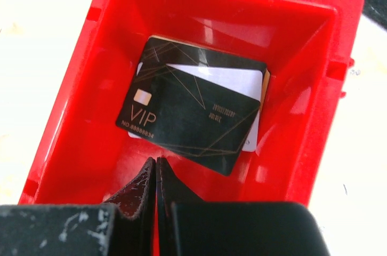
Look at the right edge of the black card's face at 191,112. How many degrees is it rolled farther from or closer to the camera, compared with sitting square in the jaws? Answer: 9 degrees closer.
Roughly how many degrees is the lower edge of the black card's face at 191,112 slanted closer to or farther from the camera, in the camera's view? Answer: 10 degrees closer.
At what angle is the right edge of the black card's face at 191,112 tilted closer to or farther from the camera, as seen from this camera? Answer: 2 degrees closer.
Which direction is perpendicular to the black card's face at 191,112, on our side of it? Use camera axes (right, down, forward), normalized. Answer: [-0.02, -0.11, -0.99]
